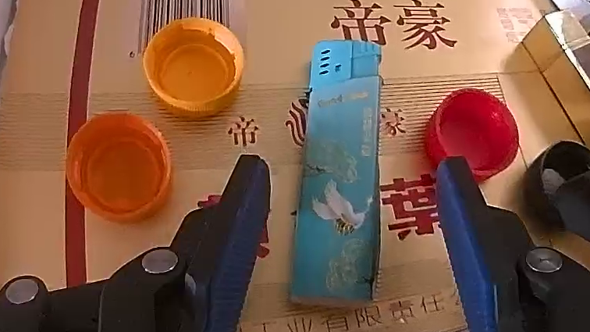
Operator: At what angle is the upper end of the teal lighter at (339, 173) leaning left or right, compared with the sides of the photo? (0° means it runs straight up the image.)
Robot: 1 deg right
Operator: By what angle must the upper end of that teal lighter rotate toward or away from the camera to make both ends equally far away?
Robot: turn it 20 deg toward the camera
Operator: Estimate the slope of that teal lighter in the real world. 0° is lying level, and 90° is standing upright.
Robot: 4 deg
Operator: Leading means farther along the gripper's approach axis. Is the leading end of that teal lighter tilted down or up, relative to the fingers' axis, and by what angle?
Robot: 40 deg up
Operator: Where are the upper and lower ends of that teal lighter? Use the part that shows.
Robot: (342, 39) and (336, 306)
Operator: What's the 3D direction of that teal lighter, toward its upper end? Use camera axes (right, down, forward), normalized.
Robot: [0.06, -0.94, 0.33]
